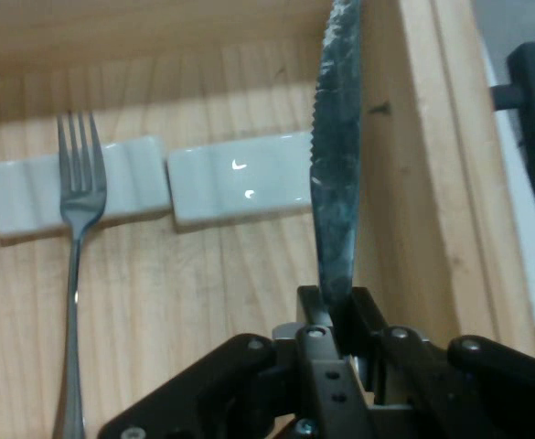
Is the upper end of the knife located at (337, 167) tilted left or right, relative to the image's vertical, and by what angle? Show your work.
Ends: upper (341, 0); lower (334, 325)
Result: 1° right.
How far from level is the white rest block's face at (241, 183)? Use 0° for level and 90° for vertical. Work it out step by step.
Normal (right, down, forward): [0.04, 0.01, -1.00]
Up: [0.00, -0.14, -0.99]
Result: 9°.
